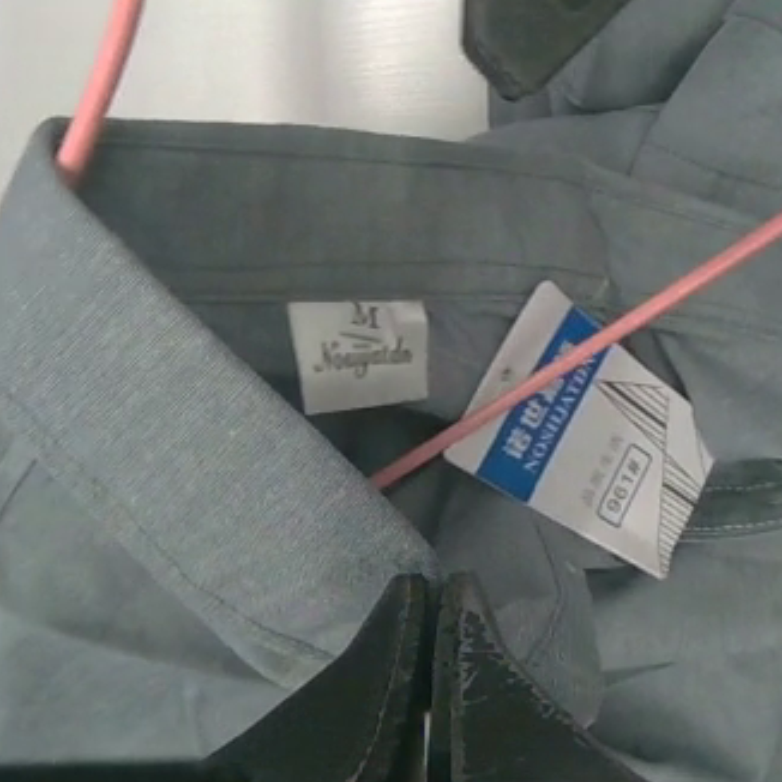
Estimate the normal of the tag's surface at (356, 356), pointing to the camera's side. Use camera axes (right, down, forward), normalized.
(0.62, 0.09, -0.78)
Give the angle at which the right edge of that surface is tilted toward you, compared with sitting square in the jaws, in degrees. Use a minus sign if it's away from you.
-44
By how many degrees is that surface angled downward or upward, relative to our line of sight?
down by 5°
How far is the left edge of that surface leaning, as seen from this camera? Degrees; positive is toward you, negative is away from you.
36
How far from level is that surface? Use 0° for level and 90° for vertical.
55°
